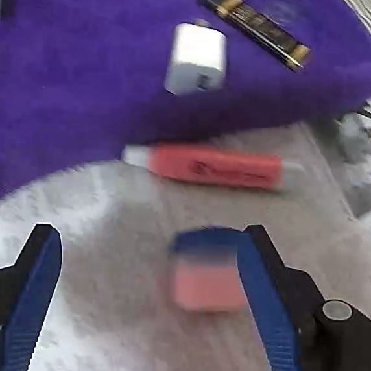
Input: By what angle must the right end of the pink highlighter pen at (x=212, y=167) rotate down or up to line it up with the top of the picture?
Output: turn it 8 degrees up
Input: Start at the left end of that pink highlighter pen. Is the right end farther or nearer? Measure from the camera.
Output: farther
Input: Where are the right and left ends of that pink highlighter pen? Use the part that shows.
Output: (x=302, y=178) and (x=122, y=154)
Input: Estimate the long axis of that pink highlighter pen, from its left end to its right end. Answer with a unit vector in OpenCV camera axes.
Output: (0.98, 0.13, 0.18)
